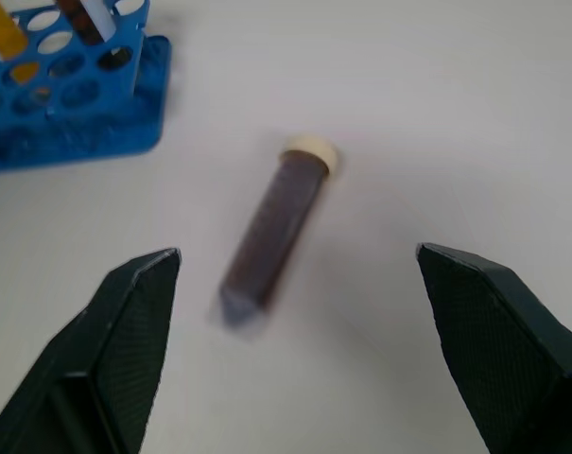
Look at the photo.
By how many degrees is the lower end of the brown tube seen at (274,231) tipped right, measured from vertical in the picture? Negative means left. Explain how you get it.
Ends: lower (229,326); upper (319,136)
Result: -25
